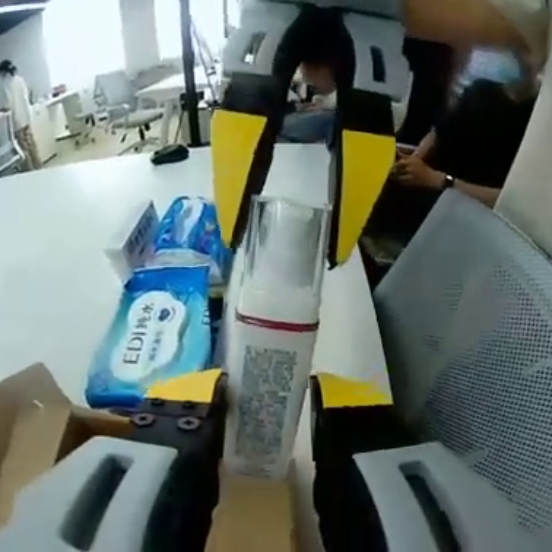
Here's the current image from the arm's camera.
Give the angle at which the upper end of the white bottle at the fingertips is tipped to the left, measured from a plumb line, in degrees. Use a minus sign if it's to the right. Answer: -13
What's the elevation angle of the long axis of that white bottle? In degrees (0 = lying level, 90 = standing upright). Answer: 53°
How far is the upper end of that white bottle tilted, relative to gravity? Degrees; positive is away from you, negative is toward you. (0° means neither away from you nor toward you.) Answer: 36
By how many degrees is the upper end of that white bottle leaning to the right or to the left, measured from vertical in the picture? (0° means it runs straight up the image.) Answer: to the right by 7°
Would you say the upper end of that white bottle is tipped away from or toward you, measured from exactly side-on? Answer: toward me
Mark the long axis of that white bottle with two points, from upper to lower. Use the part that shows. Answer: (290, 200) and (255, 475)
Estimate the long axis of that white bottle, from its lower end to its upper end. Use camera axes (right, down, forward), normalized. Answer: x=0.11, y=-0.98, z=-0.15
